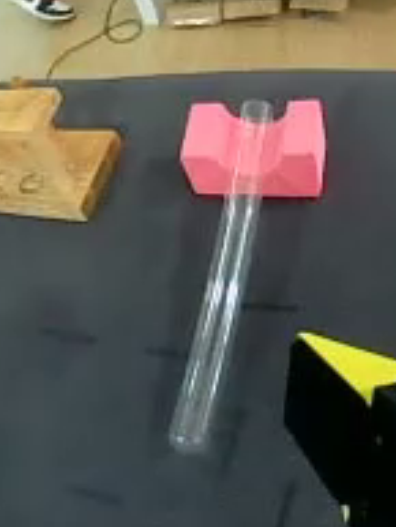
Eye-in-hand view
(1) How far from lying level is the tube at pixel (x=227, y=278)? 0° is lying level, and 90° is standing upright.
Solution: 9°
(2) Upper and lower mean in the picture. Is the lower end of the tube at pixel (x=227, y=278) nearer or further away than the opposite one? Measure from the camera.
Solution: nearer
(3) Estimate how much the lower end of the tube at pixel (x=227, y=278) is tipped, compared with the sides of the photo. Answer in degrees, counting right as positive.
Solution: -12
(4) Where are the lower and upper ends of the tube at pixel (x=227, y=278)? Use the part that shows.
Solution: (x=185, y=453) and (x=260, y=100)
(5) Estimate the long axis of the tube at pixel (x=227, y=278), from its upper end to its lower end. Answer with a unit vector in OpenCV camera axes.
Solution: [-0.21, 0.92, -0.33]
